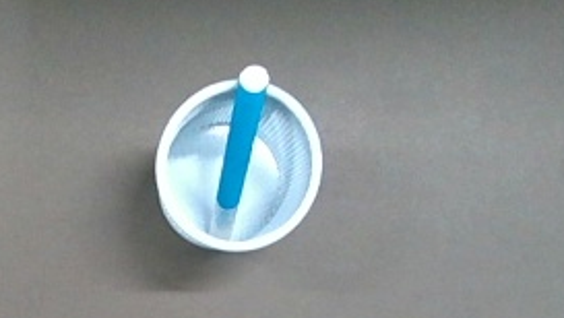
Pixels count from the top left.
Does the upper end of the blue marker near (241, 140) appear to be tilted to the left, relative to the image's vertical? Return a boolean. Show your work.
Ends: upper (257, 66); lower (226, 209)
Result: false

